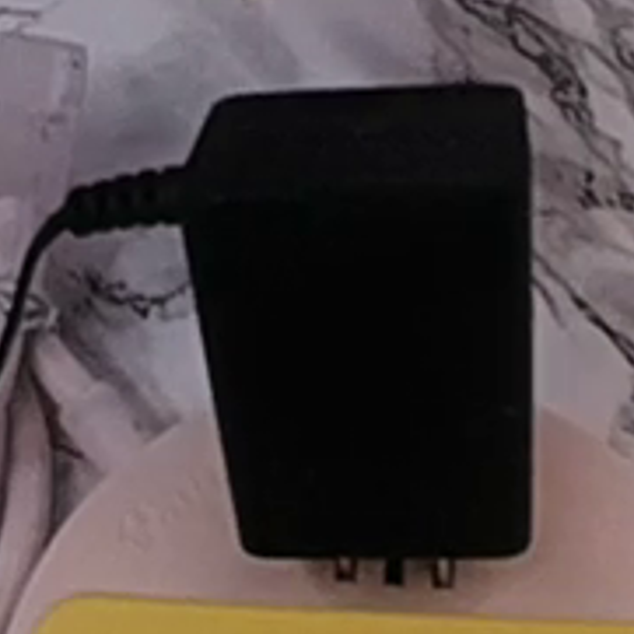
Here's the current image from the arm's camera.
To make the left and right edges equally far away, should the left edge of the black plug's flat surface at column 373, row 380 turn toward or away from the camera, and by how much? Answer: Turn it toward the camera by 5°
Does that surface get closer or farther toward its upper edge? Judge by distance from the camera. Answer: Closer
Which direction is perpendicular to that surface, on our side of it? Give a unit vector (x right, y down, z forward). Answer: x=-0.11, y=0.51, z=-0.85
